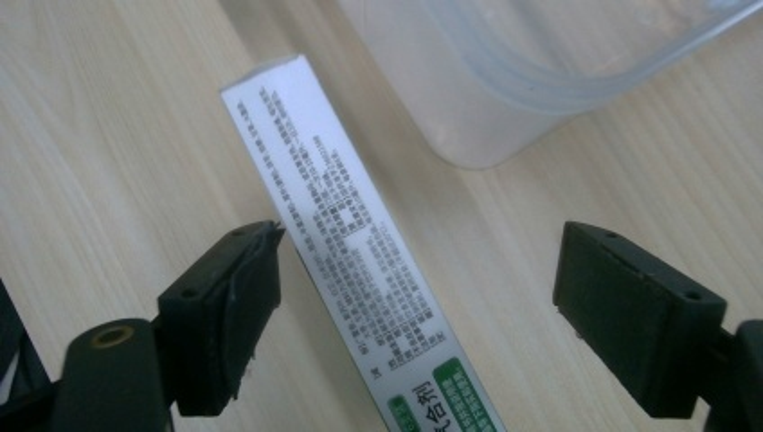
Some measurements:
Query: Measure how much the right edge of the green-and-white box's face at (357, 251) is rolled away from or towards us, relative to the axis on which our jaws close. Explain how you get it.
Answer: Normal (right, down, forward): (0.06, -0.12, -0.99)
Line between the fingertips: (1.00, 0.01, 0.01)
Result: away from us by 3°
